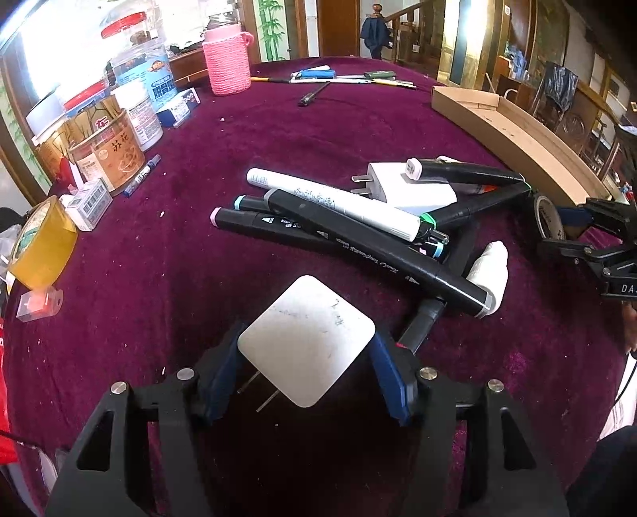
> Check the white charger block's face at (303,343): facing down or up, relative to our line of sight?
up
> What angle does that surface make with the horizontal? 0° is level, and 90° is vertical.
3 deg
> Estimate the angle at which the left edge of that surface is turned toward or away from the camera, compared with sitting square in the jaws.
away from the camera by 3 deg
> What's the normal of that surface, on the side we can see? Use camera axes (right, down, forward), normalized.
[0.01, -0.51, -0.86]
